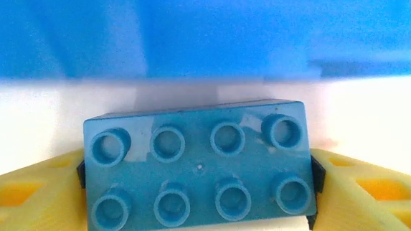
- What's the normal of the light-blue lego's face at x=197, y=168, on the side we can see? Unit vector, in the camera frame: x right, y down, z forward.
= (0.05, 0.09, -0.99)
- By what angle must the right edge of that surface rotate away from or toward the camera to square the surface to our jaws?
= turn it 2 degrees toward the camera
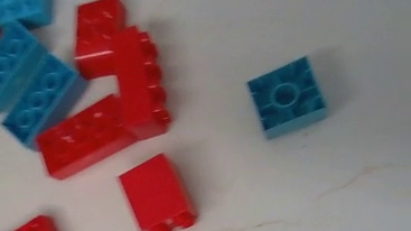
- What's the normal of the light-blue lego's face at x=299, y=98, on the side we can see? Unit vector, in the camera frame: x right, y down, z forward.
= (-0.24, -0.29, -0.93)
